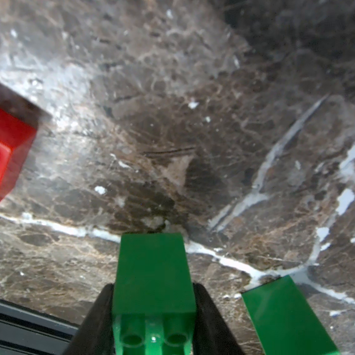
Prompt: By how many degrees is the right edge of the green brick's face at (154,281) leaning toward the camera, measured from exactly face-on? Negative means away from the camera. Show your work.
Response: Normal (right, down, forward): [0.07, -0.86, -0.51]
Result: -1

